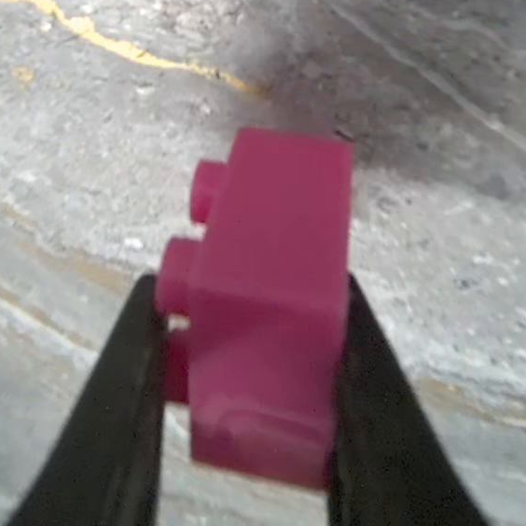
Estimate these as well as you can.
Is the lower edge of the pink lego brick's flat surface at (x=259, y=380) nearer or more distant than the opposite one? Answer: More distant
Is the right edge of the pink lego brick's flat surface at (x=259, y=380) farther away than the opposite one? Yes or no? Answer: No
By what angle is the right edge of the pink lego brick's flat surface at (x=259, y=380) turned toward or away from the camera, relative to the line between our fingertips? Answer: Toward the camera by 8 degrees
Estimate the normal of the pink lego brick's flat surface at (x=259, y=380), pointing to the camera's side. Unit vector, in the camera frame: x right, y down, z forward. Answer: [-0.14, 0.57, -0.81]
